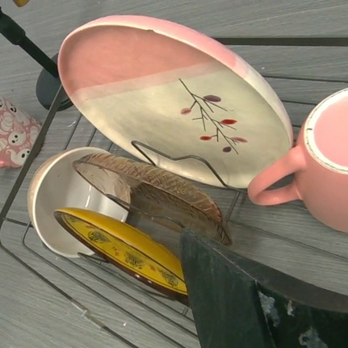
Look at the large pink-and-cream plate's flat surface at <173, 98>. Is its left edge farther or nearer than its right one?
Farther.
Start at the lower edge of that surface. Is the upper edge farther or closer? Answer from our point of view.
Closer.
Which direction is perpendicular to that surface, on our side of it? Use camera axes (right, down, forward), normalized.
x=-0.44, y=0.82, z=-0.35
